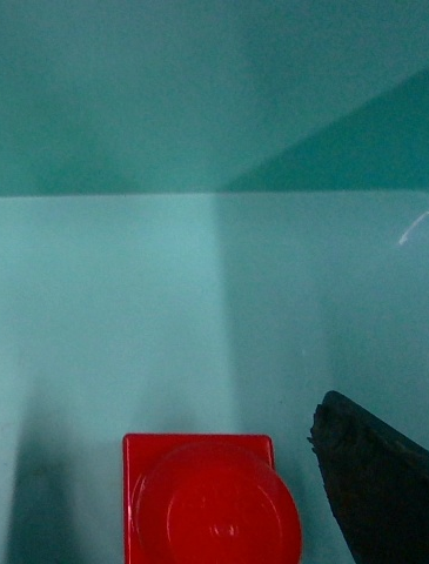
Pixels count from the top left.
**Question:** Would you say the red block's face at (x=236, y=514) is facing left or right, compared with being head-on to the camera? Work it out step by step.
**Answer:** Normal (right, down, forward): x=0.64, y=-0.34, z=-0.69
Result: Right.

